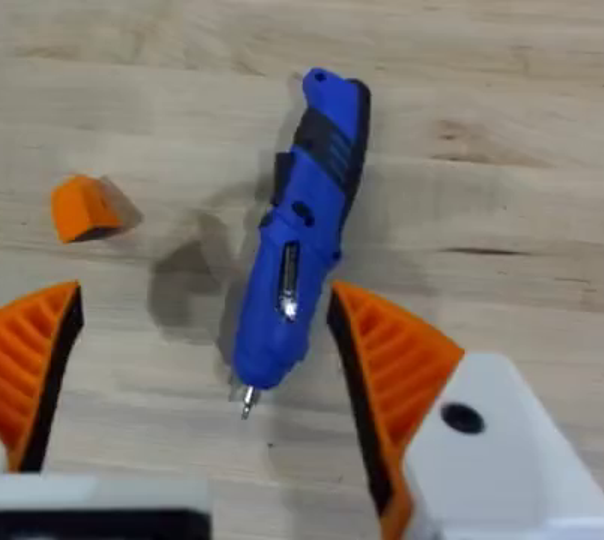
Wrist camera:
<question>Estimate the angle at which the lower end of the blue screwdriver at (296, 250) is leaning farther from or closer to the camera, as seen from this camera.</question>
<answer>closer by 2 deg</answer>
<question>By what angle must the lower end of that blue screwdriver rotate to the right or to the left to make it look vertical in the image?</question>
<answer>turn it right by 17 deg</answer>
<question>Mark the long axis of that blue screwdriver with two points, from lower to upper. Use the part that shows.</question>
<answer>(246, 418) and (349, 74)</answer>
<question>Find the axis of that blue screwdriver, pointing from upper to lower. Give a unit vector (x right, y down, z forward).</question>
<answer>(-0.28, 0.96, 0.01)</answer>
